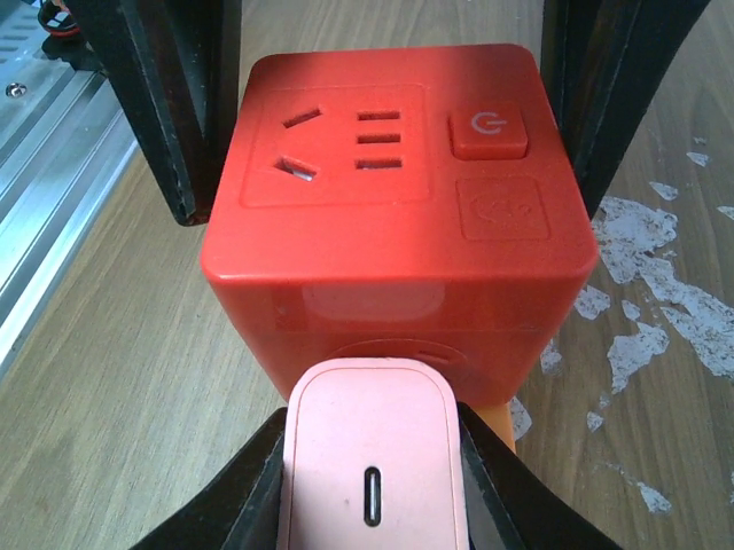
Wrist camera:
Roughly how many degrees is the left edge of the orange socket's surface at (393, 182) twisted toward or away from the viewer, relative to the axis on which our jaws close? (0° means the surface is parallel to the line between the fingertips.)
2 degrees away from the viewer

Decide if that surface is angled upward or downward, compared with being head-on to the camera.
upward

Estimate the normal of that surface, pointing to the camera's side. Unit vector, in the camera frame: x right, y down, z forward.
(-0.05, -0.52, -0.85)

